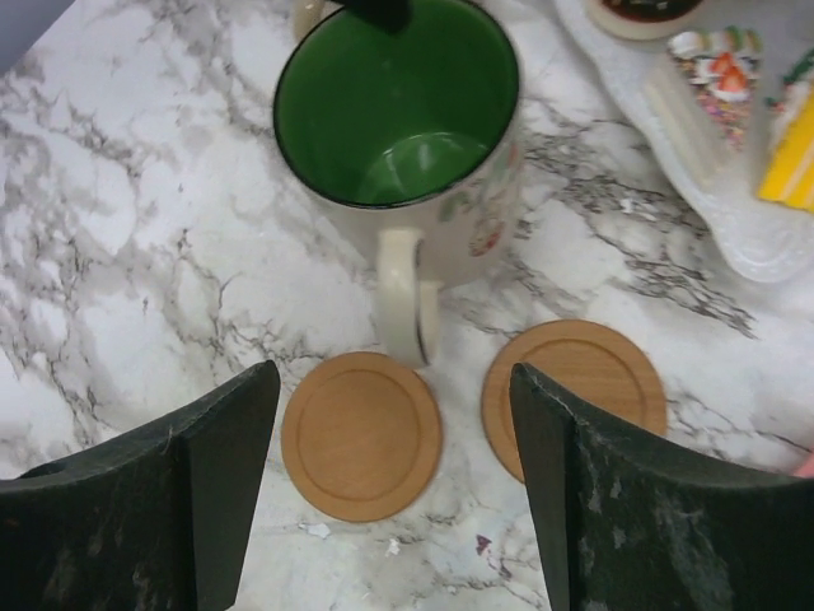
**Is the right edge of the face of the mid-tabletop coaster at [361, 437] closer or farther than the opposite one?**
Closer

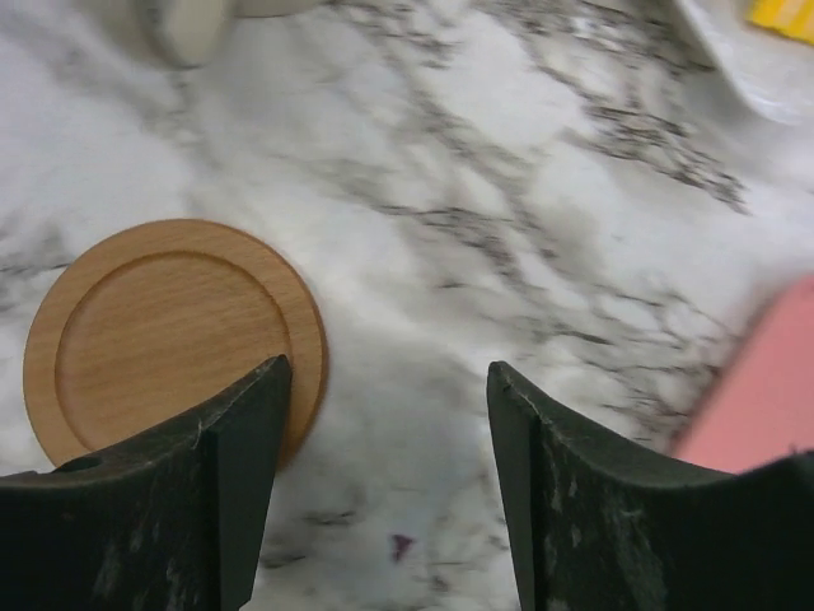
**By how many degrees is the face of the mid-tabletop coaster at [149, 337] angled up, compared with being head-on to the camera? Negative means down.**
4

